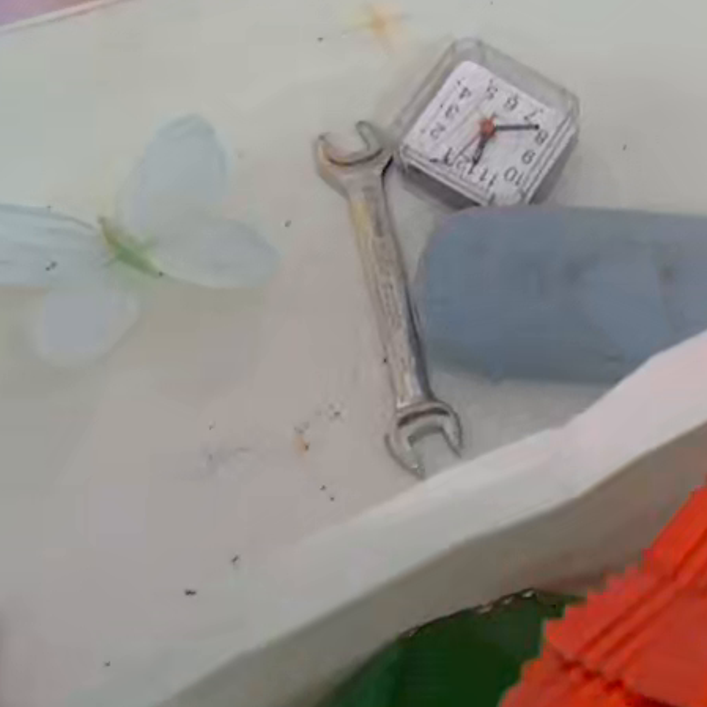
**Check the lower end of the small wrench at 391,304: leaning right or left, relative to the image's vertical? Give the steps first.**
Ends: lower 433,473; upper 347,125
Result: Right

